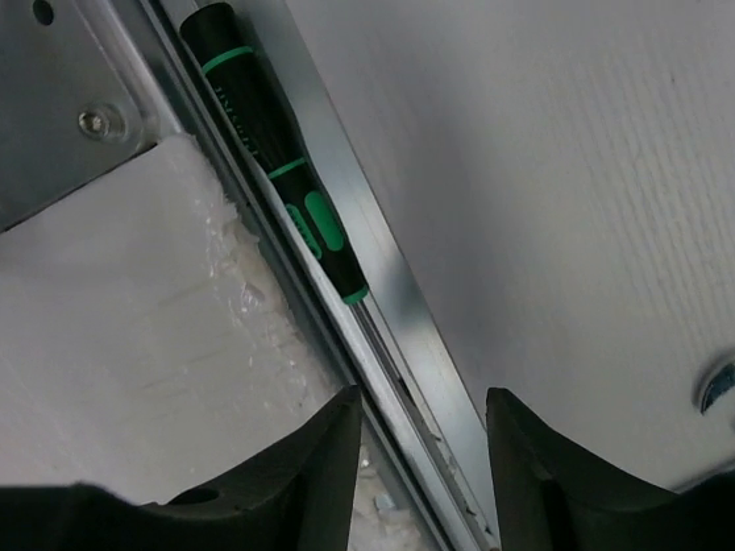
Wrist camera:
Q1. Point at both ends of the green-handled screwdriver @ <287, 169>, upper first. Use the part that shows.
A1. <197, 11> and <361, 299>

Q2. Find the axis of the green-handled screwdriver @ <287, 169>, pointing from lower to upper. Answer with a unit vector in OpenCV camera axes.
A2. [-0.48, -0.87, -0.14]

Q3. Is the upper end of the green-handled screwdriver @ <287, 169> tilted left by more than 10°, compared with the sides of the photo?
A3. yes

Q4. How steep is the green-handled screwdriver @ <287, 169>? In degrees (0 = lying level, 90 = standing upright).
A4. 1°

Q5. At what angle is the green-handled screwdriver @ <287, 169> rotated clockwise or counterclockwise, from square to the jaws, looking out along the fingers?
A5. 30° counterclockwise

